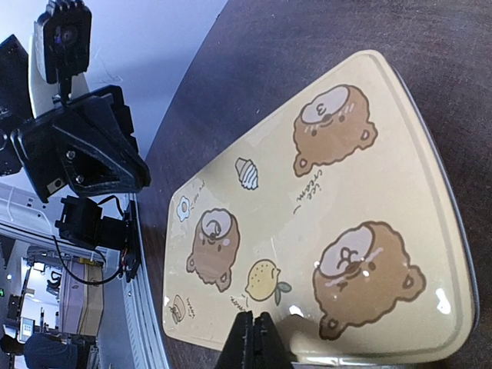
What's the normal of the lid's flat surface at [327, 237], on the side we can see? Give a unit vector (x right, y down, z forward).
x=-0.78, y=-0.26, z=-0.56

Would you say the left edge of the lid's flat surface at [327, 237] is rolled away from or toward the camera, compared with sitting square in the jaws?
Away

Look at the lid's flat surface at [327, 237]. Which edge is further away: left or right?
Left

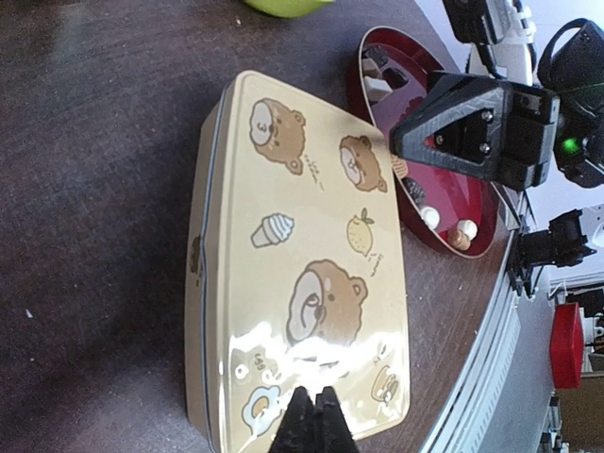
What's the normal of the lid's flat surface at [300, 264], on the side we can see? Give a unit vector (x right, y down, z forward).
x=0.59, y=-0.23, z=-0.77

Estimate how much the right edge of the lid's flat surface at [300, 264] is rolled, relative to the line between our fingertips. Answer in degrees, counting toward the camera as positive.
-38

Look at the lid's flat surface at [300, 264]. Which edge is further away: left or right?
Right

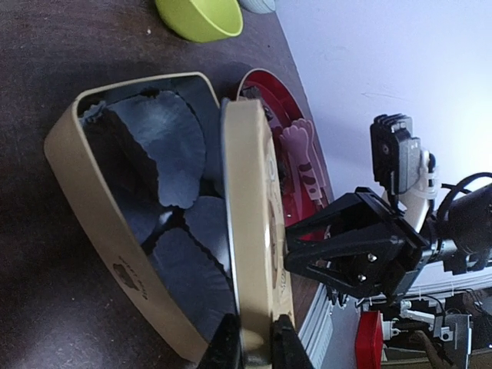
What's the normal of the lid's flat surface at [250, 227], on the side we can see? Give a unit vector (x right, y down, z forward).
x=0.06, y=0.06, z=-1.00

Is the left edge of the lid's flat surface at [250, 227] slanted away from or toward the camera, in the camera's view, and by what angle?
Toward by 5 degrees

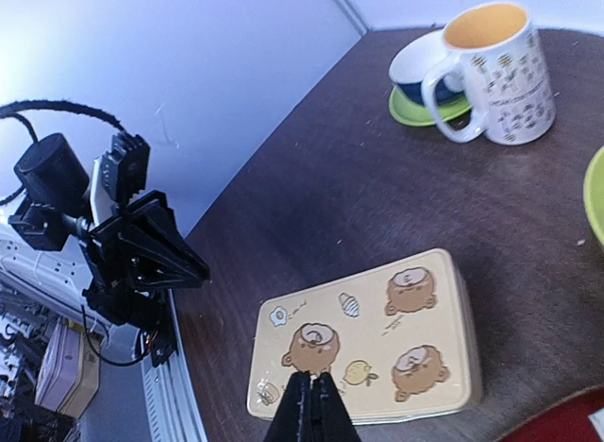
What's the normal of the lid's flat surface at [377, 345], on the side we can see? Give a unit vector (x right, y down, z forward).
x=-0.63, y=-0.51, z=-0.59

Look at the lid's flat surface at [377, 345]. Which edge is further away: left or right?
Left

